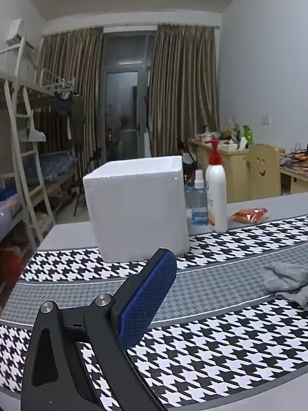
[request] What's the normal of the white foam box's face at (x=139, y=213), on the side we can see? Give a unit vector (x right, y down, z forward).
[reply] [-0.09, 0.36, -0.93]
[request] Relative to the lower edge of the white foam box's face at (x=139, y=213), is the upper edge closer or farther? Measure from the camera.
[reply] closer
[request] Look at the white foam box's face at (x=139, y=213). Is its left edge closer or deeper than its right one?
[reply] deeper
